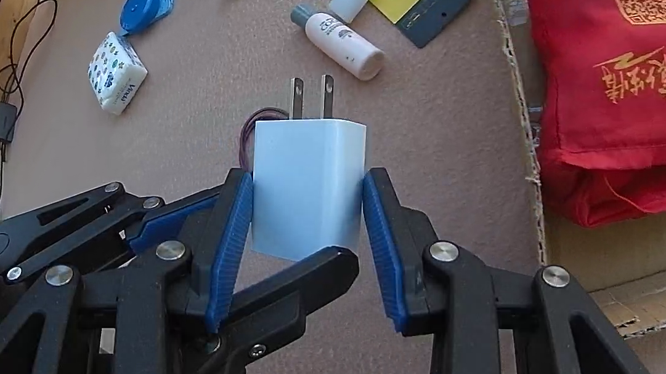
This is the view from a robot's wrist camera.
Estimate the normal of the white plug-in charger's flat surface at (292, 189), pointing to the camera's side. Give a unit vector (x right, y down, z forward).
[-0.36, 0.07, -0.93]
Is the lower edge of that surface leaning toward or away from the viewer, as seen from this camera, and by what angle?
away by 4 degrees
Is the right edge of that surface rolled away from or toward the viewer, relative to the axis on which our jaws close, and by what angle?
toward by 26 degrees
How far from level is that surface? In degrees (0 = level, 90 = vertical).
10 degrees
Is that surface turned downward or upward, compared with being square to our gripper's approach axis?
up
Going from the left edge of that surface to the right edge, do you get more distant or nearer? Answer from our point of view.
nearer
